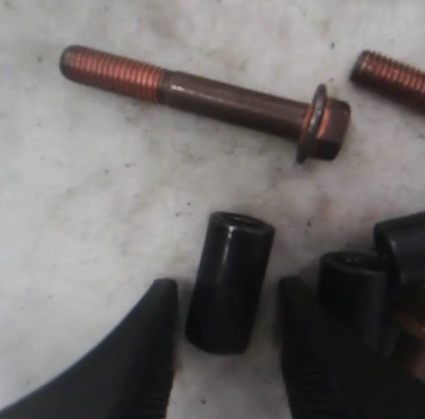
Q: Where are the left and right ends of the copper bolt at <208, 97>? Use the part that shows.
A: <60, 57> and <345, 133>
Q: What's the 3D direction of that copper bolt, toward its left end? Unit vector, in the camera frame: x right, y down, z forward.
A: (-0.96, -0.27, 0.09)
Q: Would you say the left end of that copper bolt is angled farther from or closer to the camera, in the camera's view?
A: farther from the camera
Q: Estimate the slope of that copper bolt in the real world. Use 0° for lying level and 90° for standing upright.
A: 3°
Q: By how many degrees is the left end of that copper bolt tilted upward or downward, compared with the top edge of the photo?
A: upward by 15°
